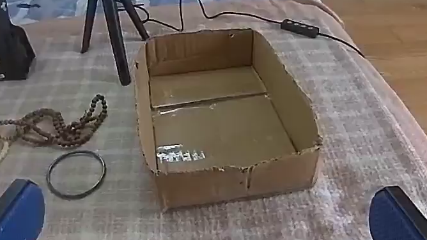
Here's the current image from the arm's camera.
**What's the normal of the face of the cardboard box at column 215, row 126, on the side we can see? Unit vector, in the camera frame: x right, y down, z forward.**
(-0.04, -0.77, -0.64)

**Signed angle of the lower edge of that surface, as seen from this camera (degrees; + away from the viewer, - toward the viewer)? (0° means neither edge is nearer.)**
-49

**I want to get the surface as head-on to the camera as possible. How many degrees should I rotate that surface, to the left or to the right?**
Turn it 3° to the right

